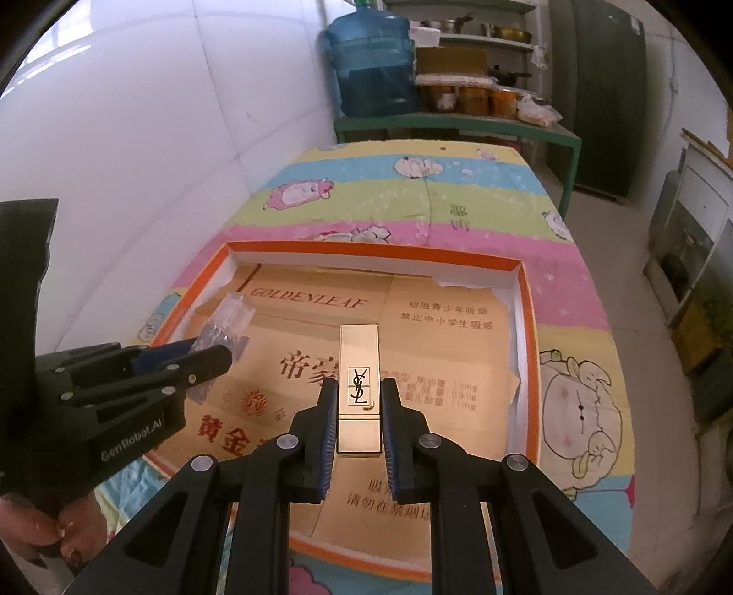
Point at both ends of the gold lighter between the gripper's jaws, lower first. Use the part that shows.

<357, 456> and <361, 324>

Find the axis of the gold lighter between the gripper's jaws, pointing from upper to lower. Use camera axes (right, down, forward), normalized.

(-0.01, 0.80, -0.60)

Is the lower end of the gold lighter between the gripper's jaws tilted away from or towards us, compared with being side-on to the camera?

Towards.

